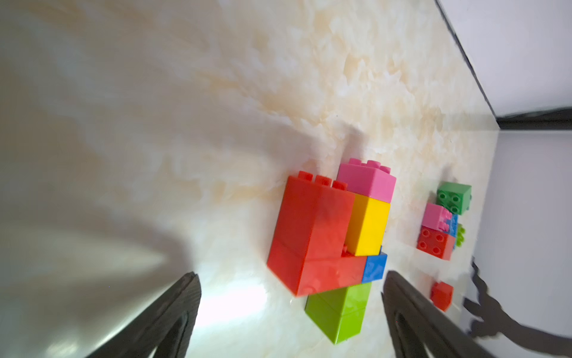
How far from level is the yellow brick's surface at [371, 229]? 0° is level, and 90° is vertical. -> 2 deg
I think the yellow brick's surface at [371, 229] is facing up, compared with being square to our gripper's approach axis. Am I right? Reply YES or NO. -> YES
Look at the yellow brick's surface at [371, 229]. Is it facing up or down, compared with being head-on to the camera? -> down
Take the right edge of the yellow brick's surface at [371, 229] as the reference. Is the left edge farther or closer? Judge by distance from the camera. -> closer
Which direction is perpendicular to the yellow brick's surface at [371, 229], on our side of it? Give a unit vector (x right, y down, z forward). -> x=0.56, y=0.16, z=-0.81
